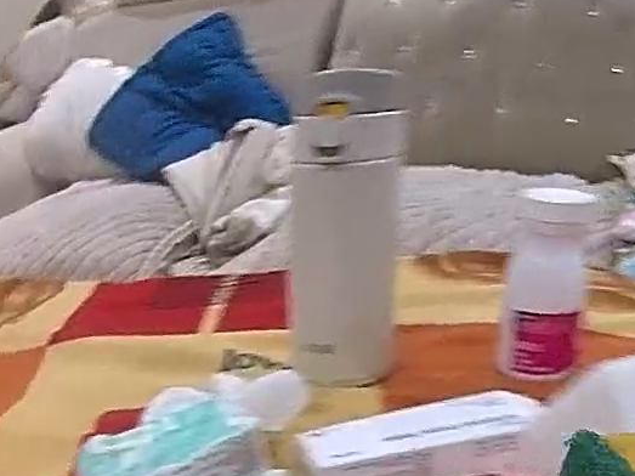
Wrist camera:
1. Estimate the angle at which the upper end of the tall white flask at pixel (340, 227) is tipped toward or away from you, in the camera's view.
Toward by 16°.
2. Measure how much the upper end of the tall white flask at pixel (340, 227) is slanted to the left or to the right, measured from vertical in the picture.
Right by 3°.
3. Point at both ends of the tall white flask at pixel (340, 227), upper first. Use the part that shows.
(356, 69) and (339, 386)
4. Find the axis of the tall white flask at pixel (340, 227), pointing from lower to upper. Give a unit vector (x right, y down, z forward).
(-0.02, -0.96, -0.28)
